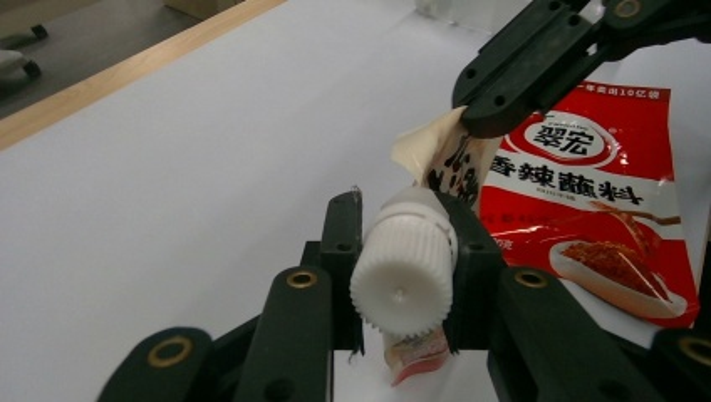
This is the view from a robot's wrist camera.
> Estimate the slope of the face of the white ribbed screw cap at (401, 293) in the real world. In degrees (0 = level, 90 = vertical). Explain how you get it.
Normal (right, down, forward): x=-0.14, y=0.29, z=-0.95
Up: x=-0.03, y=-0.62, z=-0.78
Result: 55°
